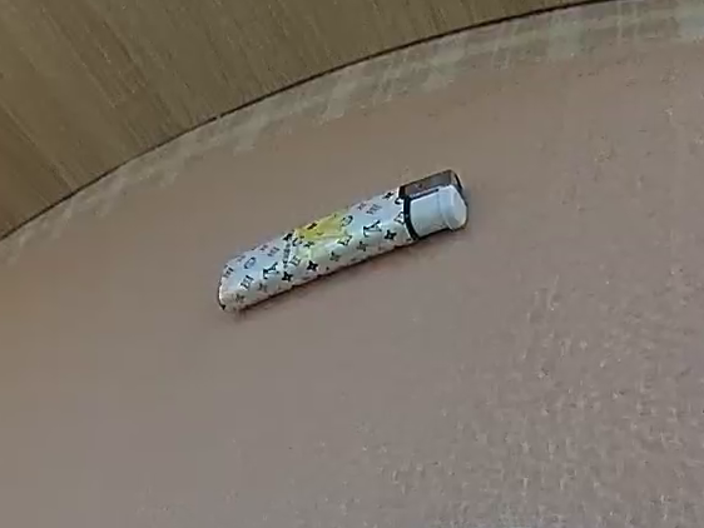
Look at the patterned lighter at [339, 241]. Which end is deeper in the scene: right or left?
Left
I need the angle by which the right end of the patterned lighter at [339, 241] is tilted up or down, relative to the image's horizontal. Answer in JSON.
{"direction": "up", "degrees": 23}
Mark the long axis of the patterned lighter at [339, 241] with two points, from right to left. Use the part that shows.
[466, 192] and [217, 299]
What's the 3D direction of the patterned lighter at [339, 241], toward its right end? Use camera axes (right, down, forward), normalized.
[0.85, -0.36, -0.38]
